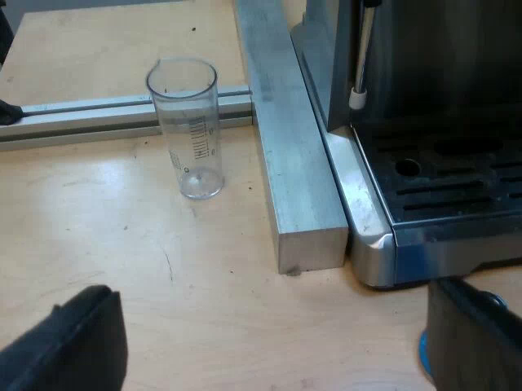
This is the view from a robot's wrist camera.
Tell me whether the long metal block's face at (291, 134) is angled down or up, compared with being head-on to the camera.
up
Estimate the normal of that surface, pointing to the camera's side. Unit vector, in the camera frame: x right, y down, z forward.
(-0.06, -0.68, -0.73)
